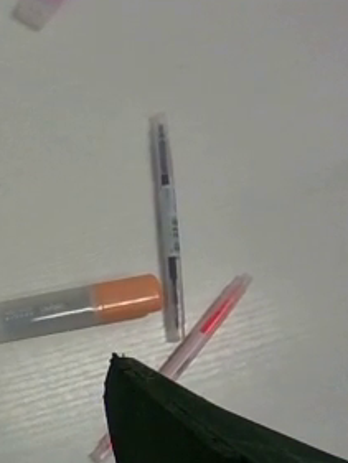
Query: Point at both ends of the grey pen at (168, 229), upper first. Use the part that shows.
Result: (158, 114) and (177, 341)
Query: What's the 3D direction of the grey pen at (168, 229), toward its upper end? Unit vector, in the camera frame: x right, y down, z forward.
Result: (-0.09, -0.95, 0.29)
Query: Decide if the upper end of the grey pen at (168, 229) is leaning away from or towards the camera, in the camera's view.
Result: away
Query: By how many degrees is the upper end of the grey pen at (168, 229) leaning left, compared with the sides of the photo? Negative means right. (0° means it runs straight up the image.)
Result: 5
